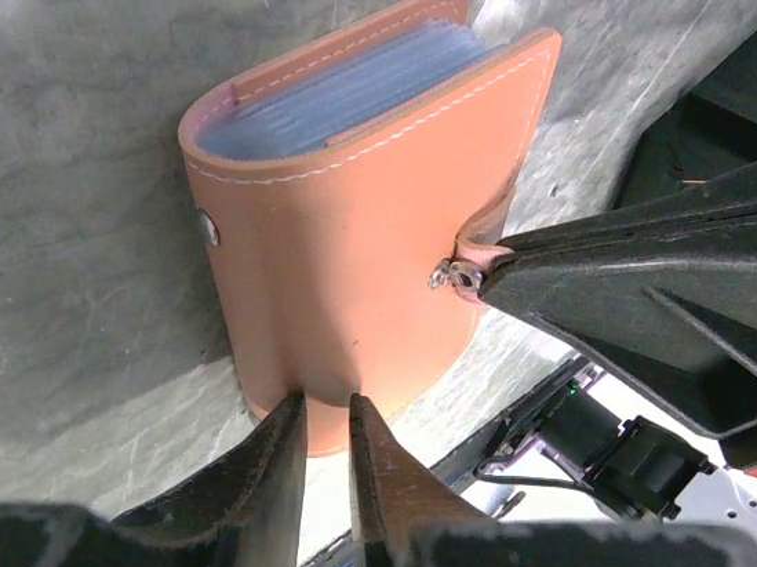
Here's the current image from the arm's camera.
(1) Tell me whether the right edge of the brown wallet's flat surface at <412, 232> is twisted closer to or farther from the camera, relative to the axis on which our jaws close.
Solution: Farther from the camera
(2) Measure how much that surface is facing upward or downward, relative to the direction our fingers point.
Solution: 1° downward
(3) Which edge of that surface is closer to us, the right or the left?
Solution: The left edge
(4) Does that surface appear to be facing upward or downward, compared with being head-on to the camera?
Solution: Downward
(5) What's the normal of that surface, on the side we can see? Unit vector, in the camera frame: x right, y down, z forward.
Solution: [0.66, 0.57, -0.49]
